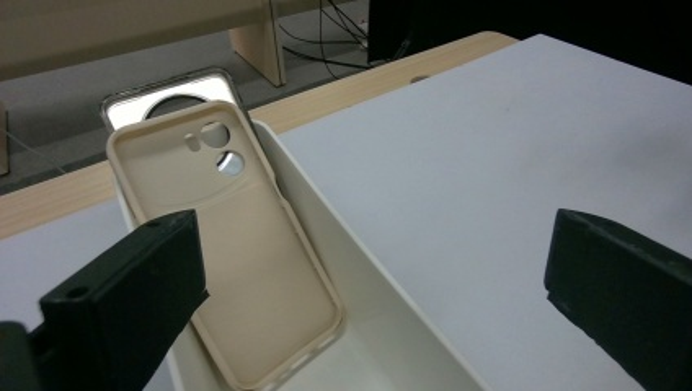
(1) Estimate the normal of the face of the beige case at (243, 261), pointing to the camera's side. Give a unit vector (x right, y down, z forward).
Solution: x=0.37, y=-0.20, z=-0.91
